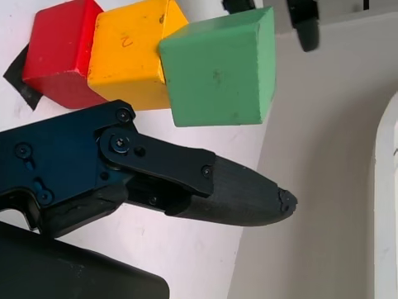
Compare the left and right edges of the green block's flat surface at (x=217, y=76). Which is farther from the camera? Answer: Left.
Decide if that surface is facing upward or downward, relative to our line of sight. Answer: Down.
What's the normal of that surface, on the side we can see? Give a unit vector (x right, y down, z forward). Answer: (-0.26, 0.58, -0.77)
